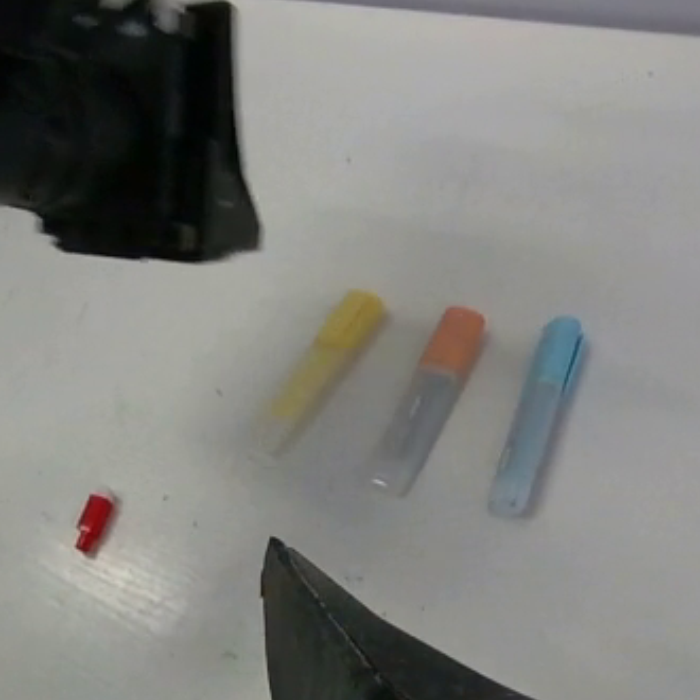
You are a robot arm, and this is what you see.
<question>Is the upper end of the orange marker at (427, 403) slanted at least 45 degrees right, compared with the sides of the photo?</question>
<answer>No.</answer>
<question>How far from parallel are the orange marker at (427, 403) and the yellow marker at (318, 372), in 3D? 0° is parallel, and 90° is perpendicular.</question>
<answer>7 degrees.</answer>
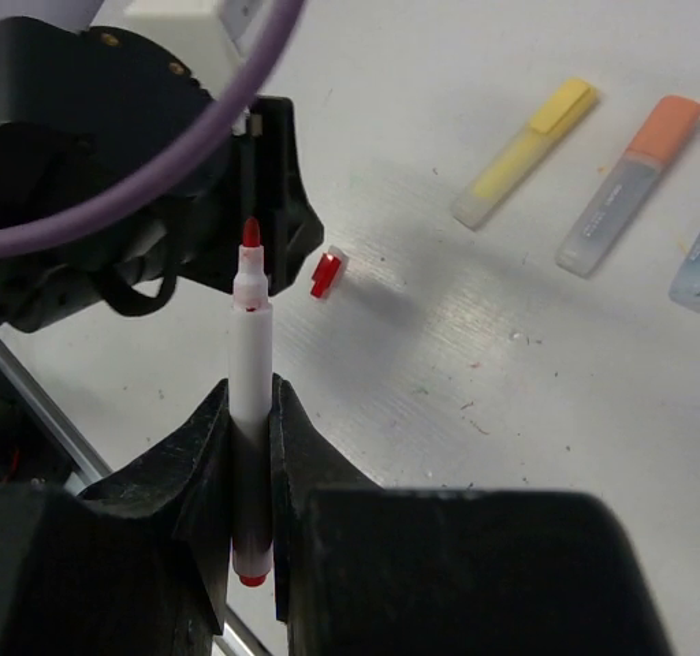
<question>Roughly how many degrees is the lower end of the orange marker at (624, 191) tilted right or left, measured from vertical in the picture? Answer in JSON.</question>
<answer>{"direction": "left", "degrees": 36}</answer>
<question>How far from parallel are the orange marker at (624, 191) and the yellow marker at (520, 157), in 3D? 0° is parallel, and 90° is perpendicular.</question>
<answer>10 degrees.</answer>
